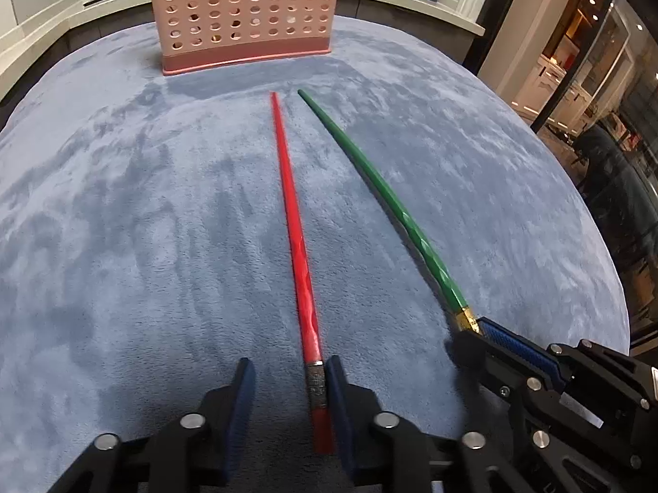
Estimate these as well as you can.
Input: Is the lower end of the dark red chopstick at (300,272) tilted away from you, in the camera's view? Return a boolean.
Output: False
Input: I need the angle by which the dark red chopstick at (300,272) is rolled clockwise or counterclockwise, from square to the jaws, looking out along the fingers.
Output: CCW by 8°.
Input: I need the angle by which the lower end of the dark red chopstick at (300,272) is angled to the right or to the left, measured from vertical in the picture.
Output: Right by 8°.
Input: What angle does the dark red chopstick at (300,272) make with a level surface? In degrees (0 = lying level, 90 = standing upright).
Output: 0°.
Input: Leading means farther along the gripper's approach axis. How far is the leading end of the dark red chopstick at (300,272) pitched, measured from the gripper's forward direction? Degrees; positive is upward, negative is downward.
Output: 52
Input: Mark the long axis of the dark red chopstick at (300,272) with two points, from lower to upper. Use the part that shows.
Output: (324,454) and (273,92)
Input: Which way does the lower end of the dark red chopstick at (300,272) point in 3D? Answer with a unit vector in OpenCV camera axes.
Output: (0.17, 0.86, -0.48)
